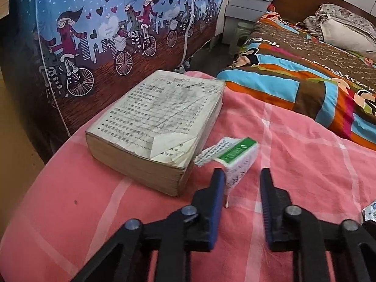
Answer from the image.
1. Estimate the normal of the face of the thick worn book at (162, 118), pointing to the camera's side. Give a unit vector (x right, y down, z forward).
[0.01, -0.72, -0.70]
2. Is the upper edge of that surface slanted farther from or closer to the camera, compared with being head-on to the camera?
Farther
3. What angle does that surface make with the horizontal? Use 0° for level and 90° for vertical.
2°
